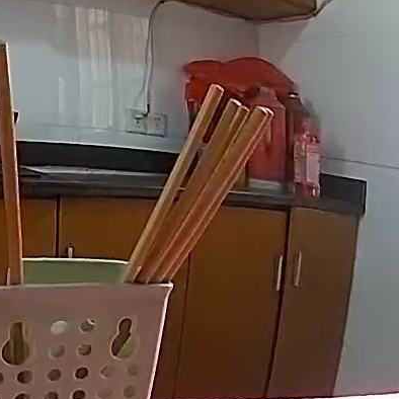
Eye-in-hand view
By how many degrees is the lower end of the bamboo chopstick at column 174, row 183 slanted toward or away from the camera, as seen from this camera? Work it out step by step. Ends: lower column 125, row 281; upper column 218, row 85
Axis, upper to lower (right, down, forward): [-0.48, 0.86, 0.17]
Result: 10° away
